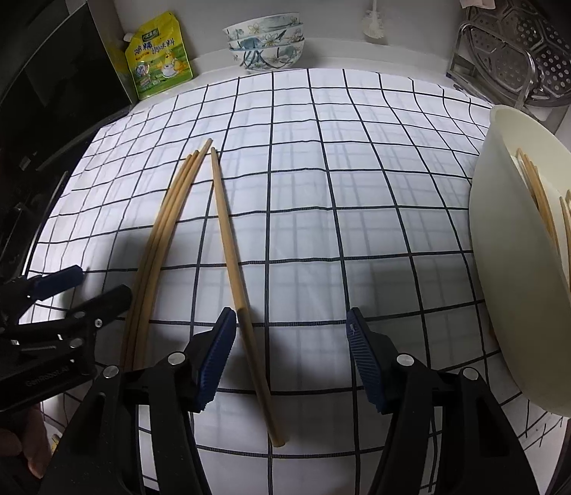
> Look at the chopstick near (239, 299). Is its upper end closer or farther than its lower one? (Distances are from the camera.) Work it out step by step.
Ends: upper (214, 147); lower (281, 446)
Axis, lower to upper (right, down, forward): x=-0.27, y=-0.84, z=0.47
Result: farther
